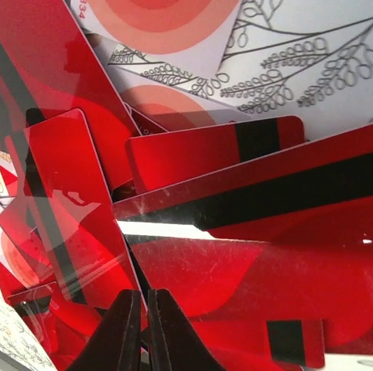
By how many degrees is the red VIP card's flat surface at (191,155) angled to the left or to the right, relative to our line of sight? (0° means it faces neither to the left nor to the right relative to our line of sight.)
Left by 24°

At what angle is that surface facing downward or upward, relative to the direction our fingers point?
Up by 5°

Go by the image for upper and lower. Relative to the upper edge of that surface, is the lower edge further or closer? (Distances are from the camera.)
Further

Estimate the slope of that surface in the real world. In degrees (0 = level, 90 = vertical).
8°

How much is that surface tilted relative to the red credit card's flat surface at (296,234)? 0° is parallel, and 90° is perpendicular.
7°

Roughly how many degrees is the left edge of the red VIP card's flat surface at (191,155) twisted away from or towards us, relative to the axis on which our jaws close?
Away by 30°

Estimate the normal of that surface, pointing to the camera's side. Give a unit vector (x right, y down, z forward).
x=-0.41, y=0.30, z=-0.86

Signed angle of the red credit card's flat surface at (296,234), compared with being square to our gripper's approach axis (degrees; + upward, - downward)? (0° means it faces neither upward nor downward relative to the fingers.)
-1

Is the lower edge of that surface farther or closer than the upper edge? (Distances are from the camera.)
Farther

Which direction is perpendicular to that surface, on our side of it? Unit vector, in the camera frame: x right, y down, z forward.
x=-0.35, y=0.39, z=-0.85

